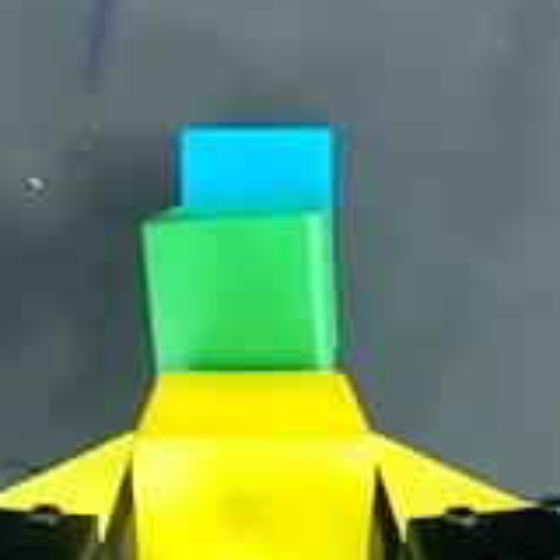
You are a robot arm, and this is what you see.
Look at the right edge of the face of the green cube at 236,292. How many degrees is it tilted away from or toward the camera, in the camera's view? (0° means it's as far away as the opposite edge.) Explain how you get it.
Normal (right, down, forward): [-0.07, 0.22, -0.97]
Result: Toward by 8 deg
